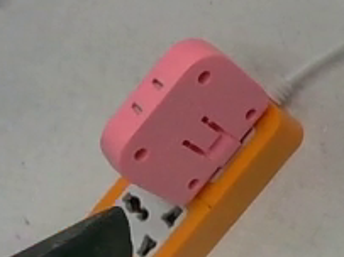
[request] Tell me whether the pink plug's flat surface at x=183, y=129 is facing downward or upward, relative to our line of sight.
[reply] Down.
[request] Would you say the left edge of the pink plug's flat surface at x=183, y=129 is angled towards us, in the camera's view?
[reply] Yes.
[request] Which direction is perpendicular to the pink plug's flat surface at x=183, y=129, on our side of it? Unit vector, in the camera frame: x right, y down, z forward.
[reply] [0.48, 0.51, -0.72]
